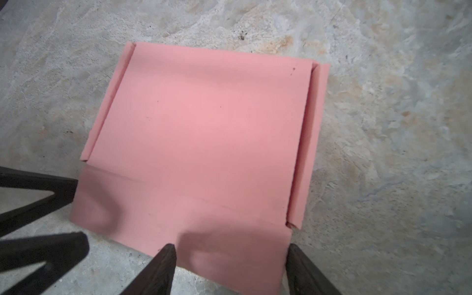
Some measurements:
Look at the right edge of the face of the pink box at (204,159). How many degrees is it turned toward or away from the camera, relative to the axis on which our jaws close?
Toward by 11 deg
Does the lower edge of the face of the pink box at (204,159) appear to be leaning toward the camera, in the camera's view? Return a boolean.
True
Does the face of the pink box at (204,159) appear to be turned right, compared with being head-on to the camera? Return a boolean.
False
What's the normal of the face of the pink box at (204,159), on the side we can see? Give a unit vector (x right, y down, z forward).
[-0.13, -0.28, -0.95]
